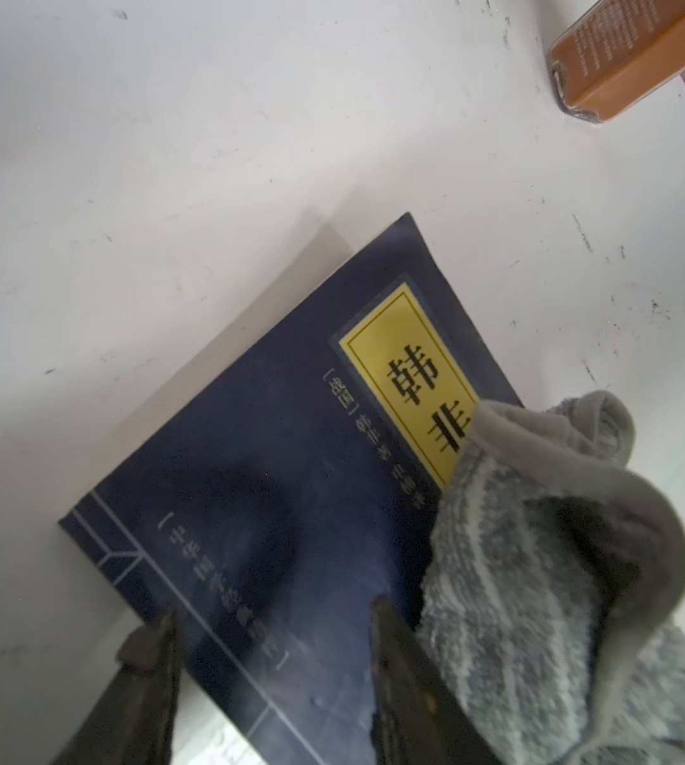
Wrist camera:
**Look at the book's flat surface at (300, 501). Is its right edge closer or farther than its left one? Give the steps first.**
Normal (right, down, forward): (0.47, -0.09, -0.88)
Result: farther

